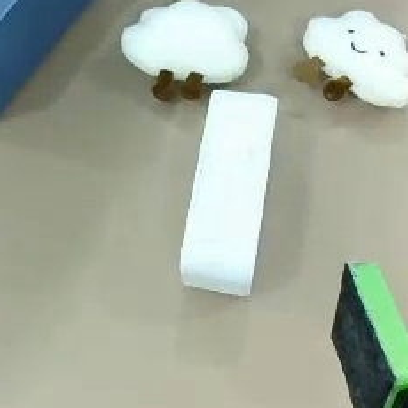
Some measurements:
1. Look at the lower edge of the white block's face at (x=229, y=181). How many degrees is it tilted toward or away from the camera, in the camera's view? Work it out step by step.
Normal (right, down, forward): [-0.06, -0.32, -0.94]
Result: toward the camera by 21 degrees
